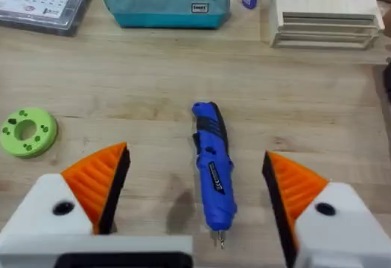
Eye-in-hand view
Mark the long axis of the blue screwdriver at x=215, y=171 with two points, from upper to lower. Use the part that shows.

x=206, y=101 and x=224, y=248

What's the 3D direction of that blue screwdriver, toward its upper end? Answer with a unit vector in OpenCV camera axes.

[-0.09, -0.92, 0.39]

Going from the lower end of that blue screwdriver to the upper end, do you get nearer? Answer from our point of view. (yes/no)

no

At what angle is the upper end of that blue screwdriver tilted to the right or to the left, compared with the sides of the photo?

7 degrees to the left

